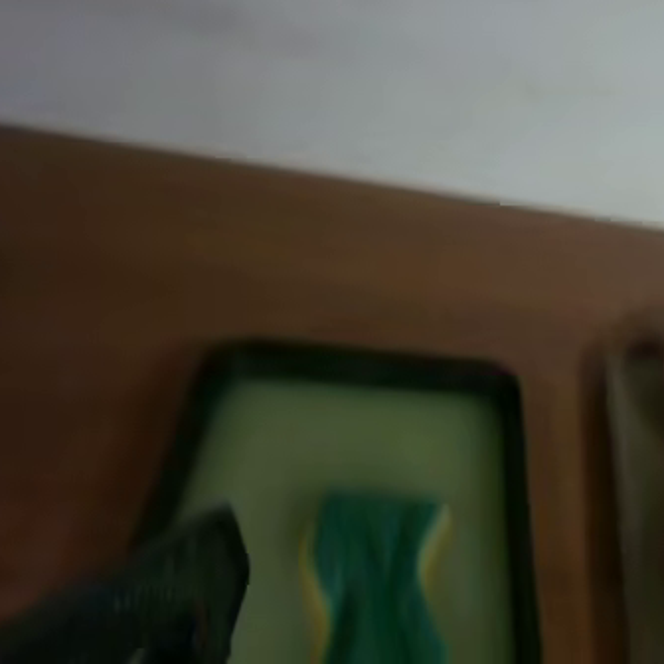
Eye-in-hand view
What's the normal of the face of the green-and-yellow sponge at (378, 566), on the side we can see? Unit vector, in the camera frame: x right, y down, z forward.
x=-0.04, y=-0.62, z=-0.78
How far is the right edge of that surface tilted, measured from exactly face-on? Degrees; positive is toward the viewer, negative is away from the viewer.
1
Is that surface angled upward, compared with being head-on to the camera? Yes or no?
Yes
